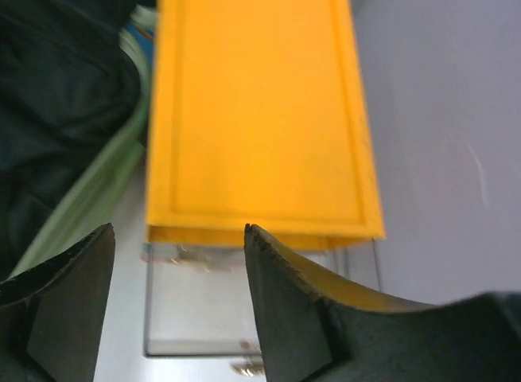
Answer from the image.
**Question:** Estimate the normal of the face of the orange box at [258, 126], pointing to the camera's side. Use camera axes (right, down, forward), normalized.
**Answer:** [0.34, -0.30, -0.89]

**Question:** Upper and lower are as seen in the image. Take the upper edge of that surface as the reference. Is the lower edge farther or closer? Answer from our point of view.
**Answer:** Closer

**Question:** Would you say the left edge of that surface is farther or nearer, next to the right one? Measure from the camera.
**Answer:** Nearer

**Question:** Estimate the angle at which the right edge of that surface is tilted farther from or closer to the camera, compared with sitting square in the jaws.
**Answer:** Farther by 8 degrees

